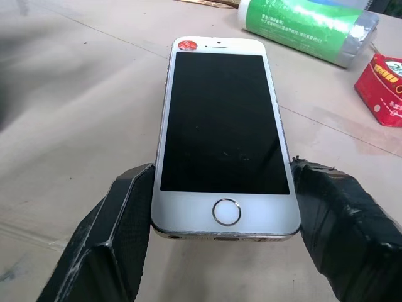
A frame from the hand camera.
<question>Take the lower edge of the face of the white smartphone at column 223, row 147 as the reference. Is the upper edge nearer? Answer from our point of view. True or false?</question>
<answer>False</answer>
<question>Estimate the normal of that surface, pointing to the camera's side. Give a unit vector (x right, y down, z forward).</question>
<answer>x=0.06, y=-0.59, z=-0.81</answer>
